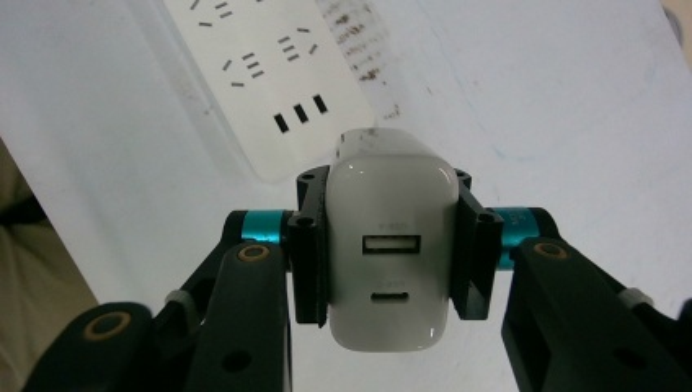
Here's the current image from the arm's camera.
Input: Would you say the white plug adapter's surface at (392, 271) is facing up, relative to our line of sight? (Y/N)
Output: N
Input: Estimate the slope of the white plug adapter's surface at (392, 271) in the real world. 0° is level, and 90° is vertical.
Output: 18°
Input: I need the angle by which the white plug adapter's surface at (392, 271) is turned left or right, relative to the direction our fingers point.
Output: 0°
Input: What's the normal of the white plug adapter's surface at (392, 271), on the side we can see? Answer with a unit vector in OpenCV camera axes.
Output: (0.01, 0.25, -0.97)
